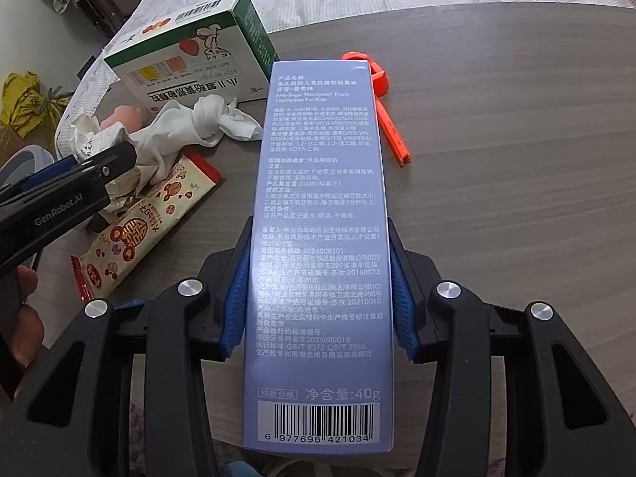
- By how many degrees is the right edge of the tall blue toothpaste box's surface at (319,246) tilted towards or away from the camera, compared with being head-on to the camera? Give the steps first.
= Normal (right, down, forward): x=-0.03, y=-0.30, z=-0.95
Result: 2 degrees towards the camera
